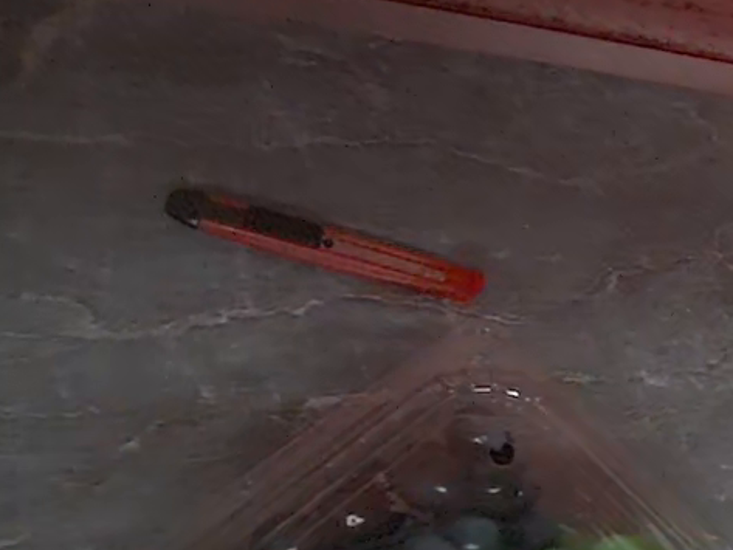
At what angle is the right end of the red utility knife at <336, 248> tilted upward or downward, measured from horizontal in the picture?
Down by 15 deg
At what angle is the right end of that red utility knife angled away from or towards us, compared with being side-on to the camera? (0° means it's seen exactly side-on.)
Away by 2 deg
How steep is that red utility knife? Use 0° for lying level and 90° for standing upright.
4 deg
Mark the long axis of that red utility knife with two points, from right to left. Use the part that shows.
<483, 288> and <166, 202>
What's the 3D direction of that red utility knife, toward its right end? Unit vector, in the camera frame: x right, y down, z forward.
[0.97, 0.25, 0.05]
